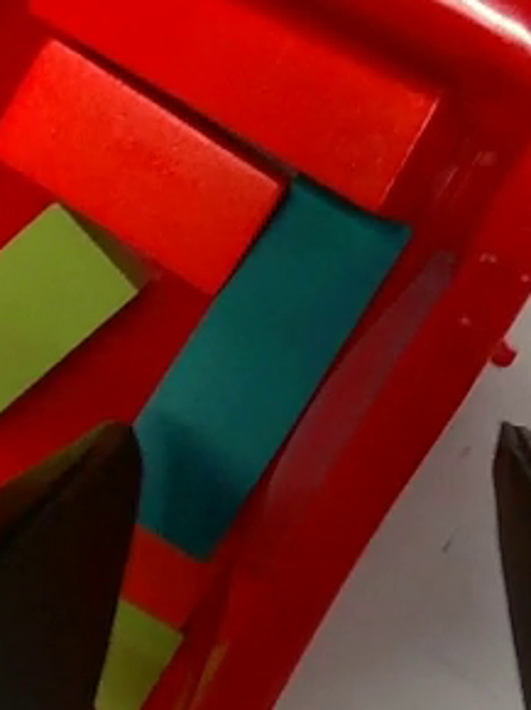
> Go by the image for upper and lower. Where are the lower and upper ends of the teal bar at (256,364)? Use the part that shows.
(154,533) and (356,199)
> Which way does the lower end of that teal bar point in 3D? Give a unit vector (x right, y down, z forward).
x=-0.51, y=0.85, z=-0.07
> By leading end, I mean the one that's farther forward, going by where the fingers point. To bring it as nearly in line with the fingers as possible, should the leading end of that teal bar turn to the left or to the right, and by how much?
Turn it 34° left.
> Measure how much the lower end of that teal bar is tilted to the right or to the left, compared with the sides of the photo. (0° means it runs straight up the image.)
31° left.
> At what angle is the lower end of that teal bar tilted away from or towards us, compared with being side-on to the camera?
3° towards.
